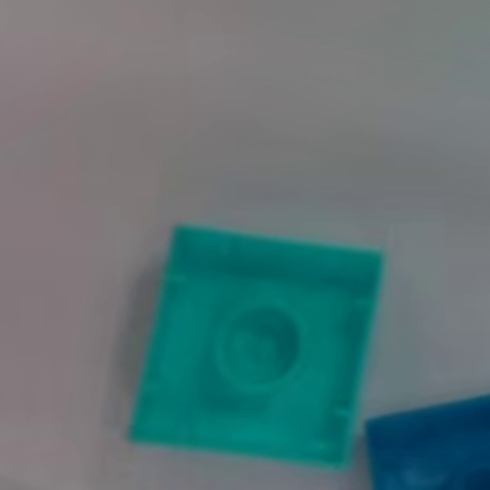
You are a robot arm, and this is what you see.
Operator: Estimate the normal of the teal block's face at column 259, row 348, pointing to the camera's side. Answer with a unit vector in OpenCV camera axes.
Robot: [-0.15, -0.09, -0.98]
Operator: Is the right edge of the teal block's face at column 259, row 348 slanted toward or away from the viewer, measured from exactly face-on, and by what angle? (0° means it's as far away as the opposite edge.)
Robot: toward by 8 degrees
